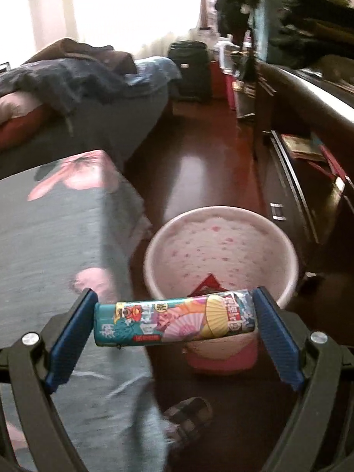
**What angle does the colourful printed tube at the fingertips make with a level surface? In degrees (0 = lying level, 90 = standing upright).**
5°

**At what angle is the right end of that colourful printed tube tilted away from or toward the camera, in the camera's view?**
away from the camera by 4°

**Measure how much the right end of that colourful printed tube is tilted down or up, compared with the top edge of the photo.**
up by 7°

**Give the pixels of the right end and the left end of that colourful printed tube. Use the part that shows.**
<253, 308> and <93, 327>

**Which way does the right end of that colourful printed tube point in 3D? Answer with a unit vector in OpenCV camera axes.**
[0.99, -0.09, 0.11]

